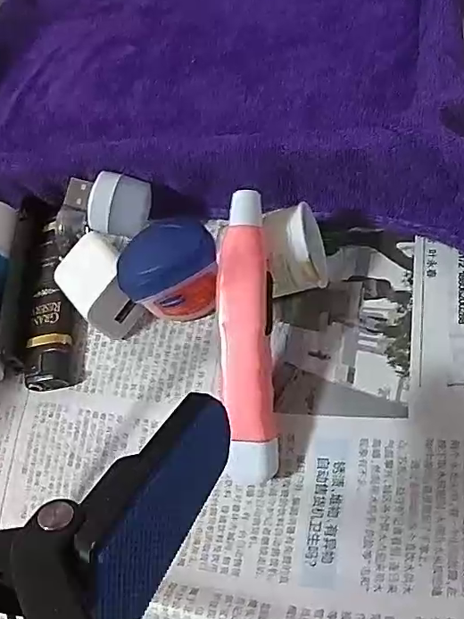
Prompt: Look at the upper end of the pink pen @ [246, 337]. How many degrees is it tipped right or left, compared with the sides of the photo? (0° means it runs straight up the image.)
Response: Left by 3 degrees.

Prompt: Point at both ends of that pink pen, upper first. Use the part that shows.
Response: [245, 190] and [258, 484]

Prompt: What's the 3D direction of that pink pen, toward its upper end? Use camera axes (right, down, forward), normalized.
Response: [-0.02, -1.00, 0.02]

